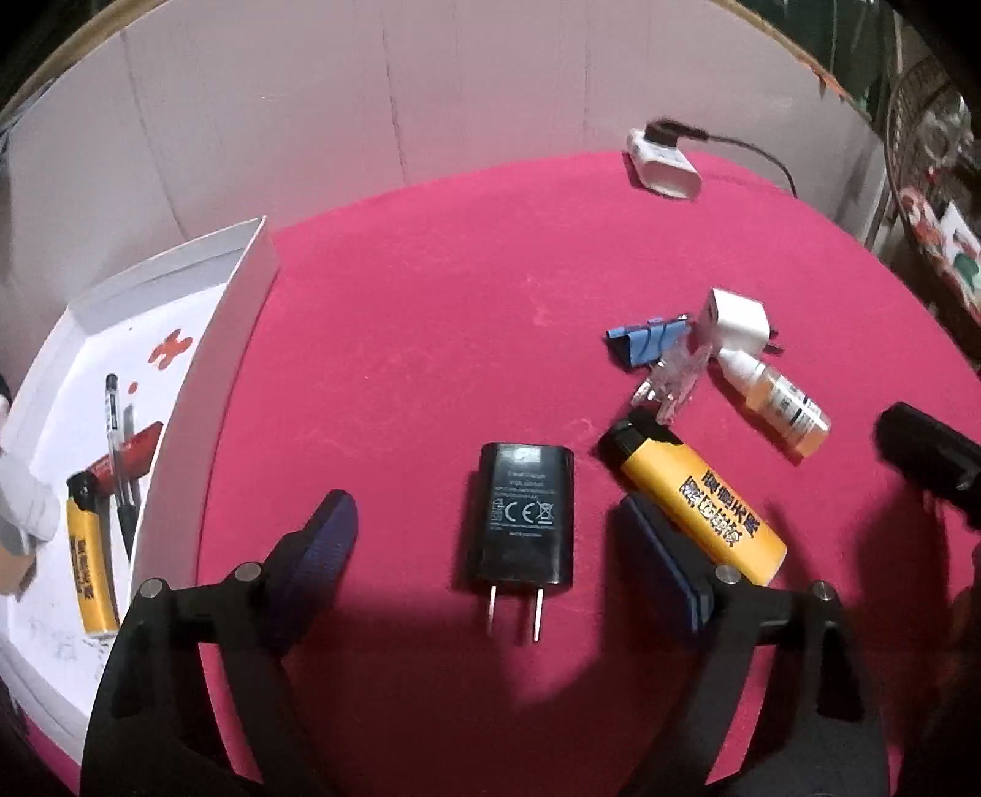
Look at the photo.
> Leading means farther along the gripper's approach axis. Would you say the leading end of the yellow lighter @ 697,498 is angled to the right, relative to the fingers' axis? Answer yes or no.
no
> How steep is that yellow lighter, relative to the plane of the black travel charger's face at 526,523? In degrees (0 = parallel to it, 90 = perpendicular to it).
2°
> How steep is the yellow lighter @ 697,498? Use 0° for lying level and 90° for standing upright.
1°
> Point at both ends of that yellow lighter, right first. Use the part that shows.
776,574 and 612,424
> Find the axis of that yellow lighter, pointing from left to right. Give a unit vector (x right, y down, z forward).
x=0.63, y=0.60, z=-0.49
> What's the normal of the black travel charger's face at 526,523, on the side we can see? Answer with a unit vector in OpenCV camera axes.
x=-0.02, y=-0.58, z=-0.82
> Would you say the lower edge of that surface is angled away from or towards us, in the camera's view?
towards us
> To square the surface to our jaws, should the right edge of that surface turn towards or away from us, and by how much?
turn it 3° away from us
